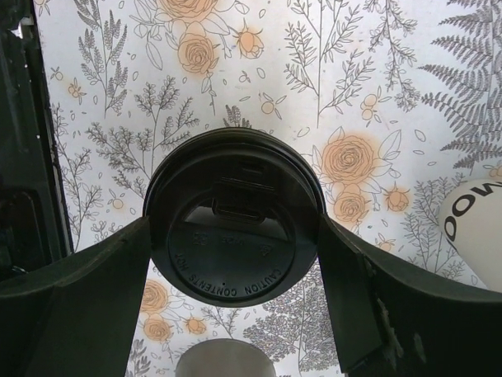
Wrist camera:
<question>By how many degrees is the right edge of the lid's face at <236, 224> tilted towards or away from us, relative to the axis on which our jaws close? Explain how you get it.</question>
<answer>Normal (right, down, forward): x=0.05, y=0.34, z=-0.94
Line between the fingertips: x=1.00, y=0.00, z=0.03
Result: 1 degree away</answer>
